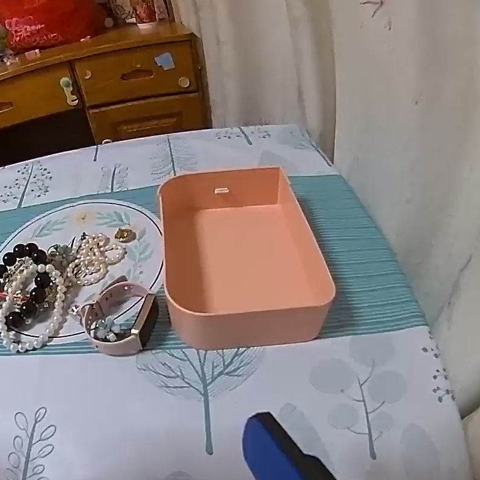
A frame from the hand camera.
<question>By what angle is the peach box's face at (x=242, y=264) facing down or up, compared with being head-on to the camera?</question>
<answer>up by 44°</answer>
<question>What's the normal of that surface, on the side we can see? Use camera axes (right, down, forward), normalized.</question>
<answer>x=0.04, y=-0.74, z=-0.67</answer>
